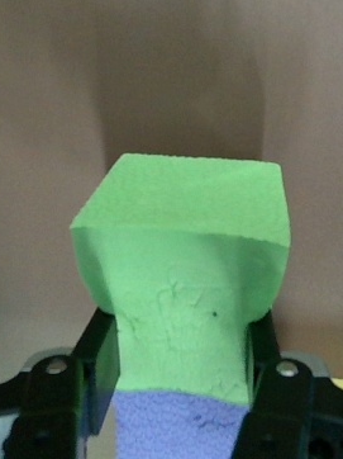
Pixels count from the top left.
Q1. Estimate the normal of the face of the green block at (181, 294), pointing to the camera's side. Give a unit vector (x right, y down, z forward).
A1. x=-0.15, y=0.47, z=-0.87

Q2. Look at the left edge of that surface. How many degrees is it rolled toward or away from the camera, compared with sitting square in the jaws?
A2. Away from the camera by 4 degrees.

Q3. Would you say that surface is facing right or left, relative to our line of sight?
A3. Left.

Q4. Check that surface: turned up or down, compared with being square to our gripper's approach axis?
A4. Down.

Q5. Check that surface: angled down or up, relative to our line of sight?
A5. Down.

